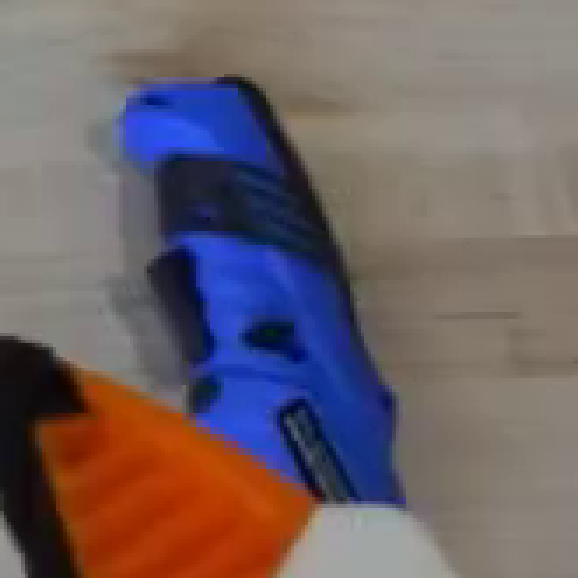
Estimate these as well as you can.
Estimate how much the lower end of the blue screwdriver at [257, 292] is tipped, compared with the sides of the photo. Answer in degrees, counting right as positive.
22
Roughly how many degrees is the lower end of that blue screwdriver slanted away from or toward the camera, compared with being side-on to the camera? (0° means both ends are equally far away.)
18 degrees toward the camera
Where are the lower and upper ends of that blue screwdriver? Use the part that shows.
[348, 520] and [169, 75]
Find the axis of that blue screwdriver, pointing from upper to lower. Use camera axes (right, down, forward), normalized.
x=0.34, y=0.89, z=-0.30
